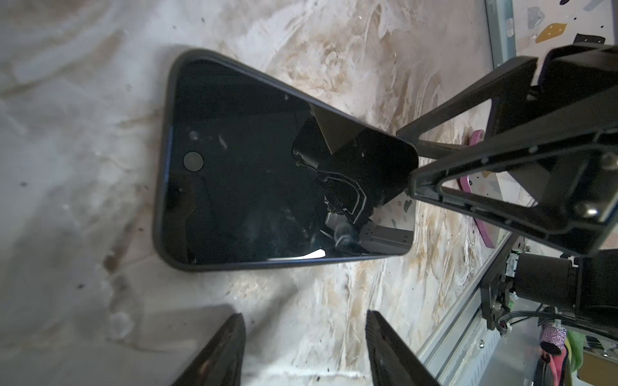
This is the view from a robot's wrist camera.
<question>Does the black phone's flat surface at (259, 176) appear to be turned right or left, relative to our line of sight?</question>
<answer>Right.</answer>
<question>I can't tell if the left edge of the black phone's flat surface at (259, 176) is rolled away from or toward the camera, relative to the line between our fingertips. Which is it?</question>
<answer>Toward the camera.</answer>
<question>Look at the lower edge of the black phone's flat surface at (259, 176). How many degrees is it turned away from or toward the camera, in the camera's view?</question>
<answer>4° toward the camera.</answer>
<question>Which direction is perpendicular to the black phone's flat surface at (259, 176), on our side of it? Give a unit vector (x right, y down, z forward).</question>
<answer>(0.53, 0.01, -0.85)</answer>
